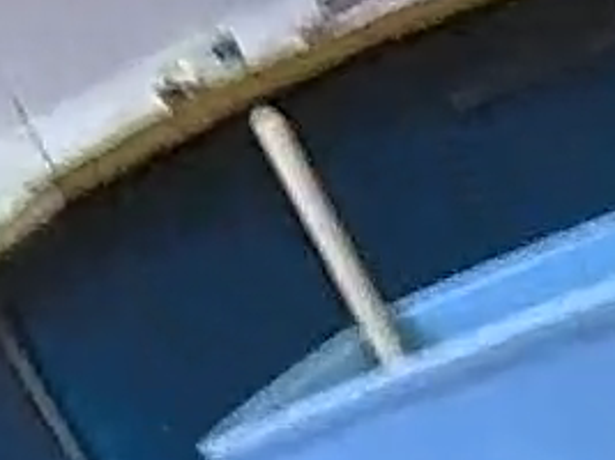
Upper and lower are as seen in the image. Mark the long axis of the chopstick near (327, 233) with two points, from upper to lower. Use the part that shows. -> (258, 103) and (396, 364)
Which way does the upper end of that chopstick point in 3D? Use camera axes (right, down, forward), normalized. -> x=-0.42, y=-0.79, z=0.44
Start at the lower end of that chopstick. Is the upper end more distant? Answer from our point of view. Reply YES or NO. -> YES
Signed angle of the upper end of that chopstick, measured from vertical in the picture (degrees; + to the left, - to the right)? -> 28
